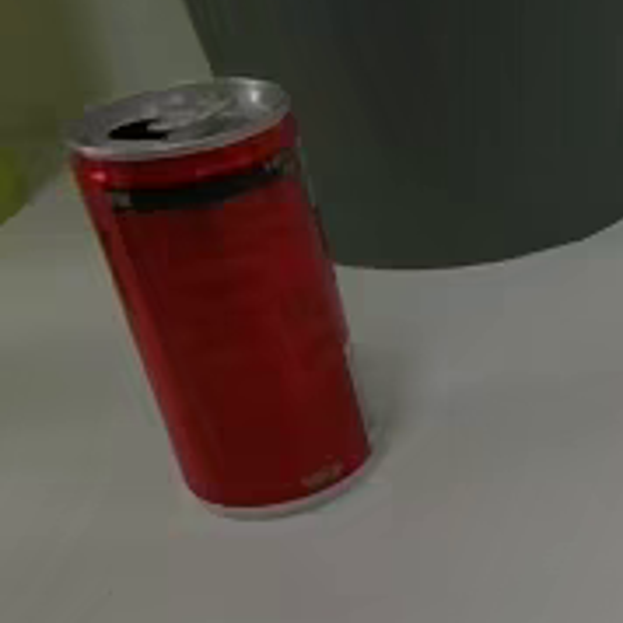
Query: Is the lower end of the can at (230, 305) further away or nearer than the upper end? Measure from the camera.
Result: further away
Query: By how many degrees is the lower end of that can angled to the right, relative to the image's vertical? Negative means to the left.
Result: 17
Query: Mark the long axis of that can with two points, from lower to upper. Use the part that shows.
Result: (292, 510) and (164, 87)
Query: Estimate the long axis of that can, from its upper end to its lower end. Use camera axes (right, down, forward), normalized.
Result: x=0.20, y=0.88, z=0.43
